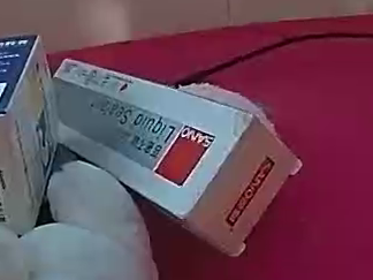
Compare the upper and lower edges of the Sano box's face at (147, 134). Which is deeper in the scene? Upper.
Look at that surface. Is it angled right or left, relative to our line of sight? Left.
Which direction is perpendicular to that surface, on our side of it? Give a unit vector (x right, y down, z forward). (-0.64, -0.55, -0.53)
